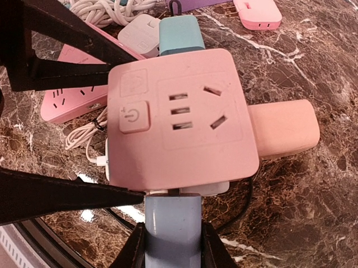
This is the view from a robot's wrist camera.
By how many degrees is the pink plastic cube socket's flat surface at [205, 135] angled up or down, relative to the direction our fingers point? up by 41°
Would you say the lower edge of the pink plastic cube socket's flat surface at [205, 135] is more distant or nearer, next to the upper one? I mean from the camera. nearer
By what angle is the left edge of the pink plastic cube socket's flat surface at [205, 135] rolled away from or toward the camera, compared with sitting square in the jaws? away from the camera by 6°
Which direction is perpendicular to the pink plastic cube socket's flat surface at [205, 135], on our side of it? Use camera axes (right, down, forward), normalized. (-0.08, -0.26, -0.96)
